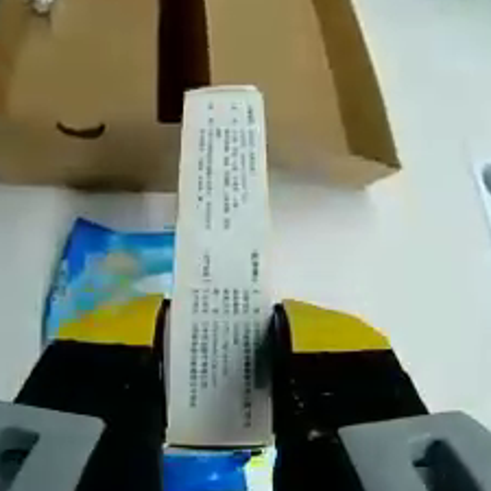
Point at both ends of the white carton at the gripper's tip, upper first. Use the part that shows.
(225, 88) and (216, 446)
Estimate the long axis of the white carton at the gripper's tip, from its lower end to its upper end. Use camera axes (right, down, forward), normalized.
[0.00, -0.92, 0.39]
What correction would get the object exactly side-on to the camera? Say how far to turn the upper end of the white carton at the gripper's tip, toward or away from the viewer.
turn it 24 degrees toward the viewer
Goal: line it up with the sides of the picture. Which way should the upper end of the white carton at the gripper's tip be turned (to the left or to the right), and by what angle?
turn it 2 degrees left
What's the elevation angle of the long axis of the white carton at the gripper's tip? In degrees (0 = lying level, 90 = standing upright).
5 degrees
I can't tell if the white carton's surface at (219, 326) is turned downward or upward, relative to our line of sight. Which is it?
up
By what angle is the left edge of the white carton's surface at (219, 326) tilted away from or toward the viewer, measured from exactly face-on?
4 degrees toward
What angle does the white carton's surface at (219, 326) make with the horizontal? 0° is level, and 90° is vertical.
9 degrees
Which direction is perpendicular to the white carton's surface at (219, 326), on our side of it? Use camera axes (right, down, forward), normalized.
[0.12, -0.38, -0.92]
